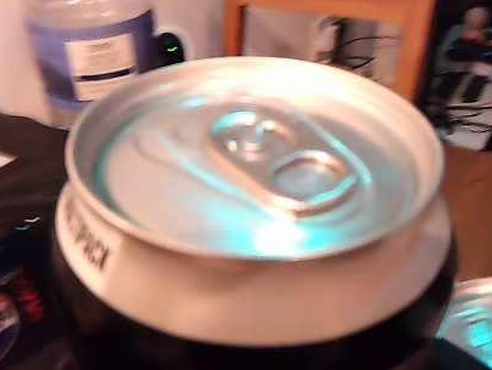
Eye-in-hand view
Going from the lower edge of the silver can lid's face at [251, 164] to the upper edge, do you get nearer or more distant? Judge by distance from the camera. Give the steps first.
Normal (right, down, forward): [0.04, -0.79, -0.61]
Result: More distant.
